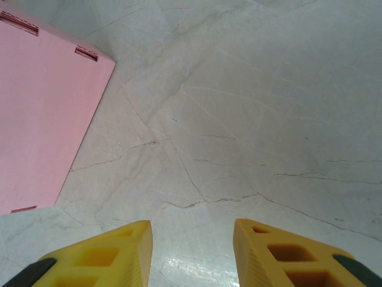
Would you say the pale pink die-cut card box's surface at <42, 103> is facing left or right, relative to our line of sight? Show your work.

Normal (right, down, forward): [0.78, 0.52, -0.35]
Result: Right

